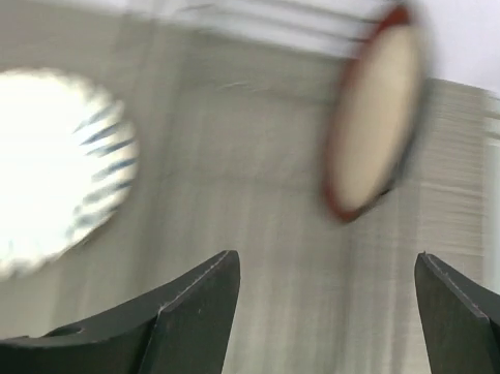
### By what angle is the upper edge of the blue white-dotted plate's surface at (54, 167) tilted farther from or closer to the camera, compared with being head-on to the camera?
21 degrees farther

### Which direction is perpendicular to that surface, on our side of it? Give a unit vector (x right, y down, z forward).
x=0.01, y=-0.30, z=-0.95

